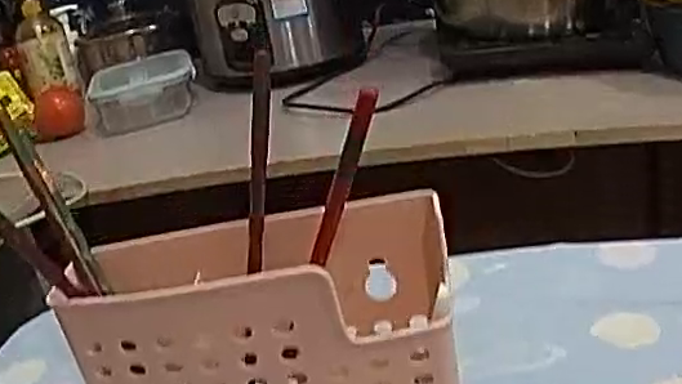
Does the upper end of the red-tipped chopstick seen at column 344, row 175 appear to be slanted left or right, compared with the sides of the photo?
right

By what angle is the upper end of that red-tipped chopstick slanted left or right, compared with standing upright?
26 degrees right

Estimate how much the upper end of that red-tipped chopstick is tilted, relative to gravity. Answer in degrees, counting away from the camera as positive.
-2

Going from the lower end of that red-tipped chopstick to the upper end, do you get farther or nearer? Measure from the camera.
nearer

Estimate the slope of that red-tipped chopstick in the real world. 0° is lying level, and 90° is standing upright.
63 degrees

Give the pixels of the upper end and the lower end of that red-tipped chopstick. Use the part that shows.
column 370, row 85 and column 316, row 266

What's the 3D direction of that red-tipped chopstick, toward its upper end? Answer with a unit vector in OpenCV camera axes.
x=0.27, y=-0.90, z=-0.35

